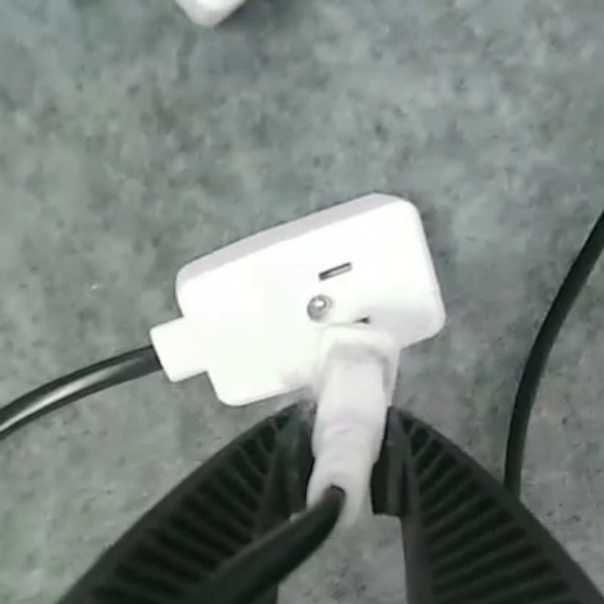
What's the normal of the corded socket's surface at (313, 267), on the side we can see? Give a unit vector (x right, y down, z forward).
[0.12, 0.28, -0.95]
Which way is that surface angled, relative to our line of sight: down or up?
Down
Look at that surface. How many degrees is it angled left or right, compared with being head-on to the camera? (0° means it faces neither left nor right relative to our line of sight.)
8 deg right
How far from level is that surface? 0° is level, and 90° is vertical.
5 deg
